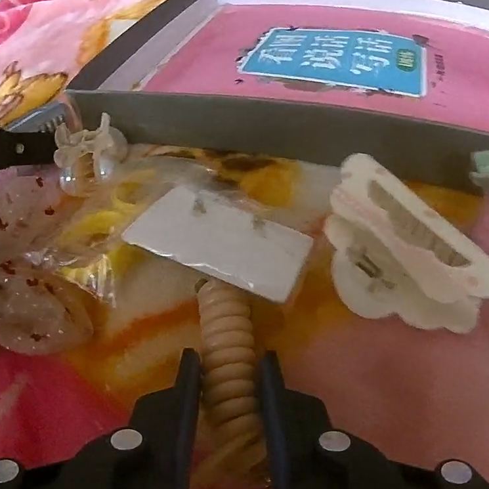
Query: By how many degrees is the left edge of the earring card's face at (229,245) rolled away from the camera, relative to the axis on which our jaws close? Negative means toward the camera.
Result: -3
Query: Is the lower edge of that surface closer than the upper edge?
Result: Yes.
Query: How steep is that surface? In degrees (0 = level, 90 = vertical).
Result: 13 deg.
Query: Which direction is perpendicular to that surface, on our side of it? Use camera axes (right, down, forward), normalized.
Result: (0.09, -0.63, -0.78)
